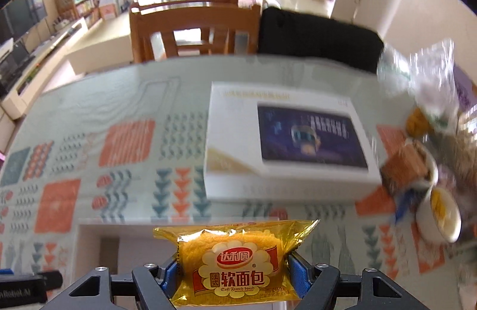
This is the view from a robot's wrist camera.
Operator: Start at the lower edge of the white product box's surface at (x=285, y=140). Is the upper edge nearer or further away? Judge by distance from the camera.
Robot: further away
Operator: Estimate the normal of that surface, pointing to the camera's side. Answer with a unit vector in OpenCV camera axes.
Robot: [0.06, -0.58, -0.81]
